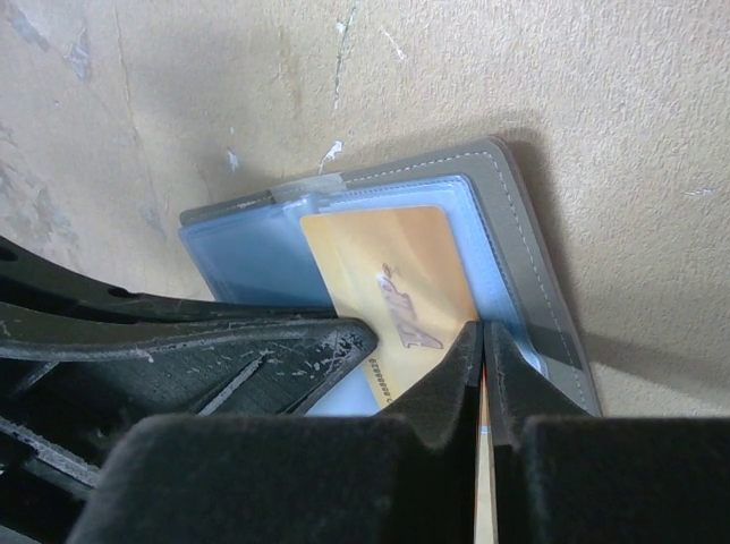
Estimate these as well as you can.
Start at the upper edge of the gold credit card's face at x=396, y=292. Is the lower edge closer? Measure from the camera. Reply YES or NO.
NO
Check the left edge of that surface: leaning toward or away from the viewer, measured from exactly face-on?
away from the viewer
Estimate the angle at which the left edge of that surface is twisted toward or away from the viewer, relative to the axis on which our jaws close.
23 degrees away from the viewer
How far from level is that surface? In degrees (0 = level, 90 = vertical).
5 degrees
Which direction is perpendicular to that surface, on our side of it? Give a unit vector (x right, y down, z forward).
x=-0.57, y=0.48, z=-0.67
